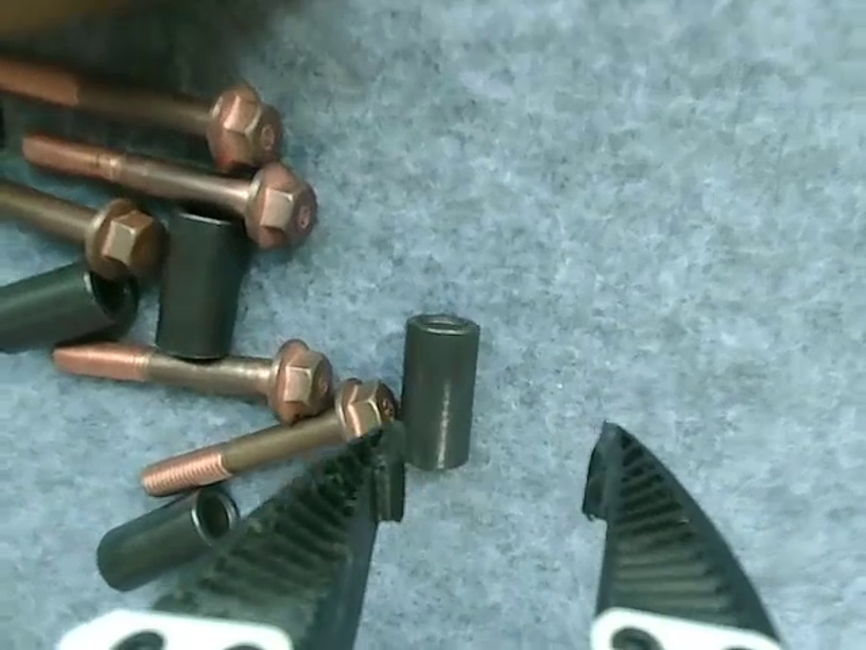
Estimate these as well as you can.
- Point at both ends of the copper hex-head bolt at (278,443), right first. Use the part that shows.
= (396,403) and (144,489)
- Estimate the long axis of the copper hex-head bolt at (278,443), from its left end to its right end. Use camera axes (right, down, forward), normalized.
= (0.89, -0.33, -0.32)
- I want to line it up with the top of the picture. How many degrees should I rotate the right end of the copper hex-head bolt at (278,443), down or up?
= turn it 19 degrees down
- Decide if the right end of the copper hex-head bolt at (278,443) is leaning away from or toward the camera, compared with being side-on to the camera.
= toward the camera
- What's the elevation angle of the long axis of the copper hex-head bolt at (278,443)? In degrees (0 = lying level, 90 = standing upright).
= 6 degrees
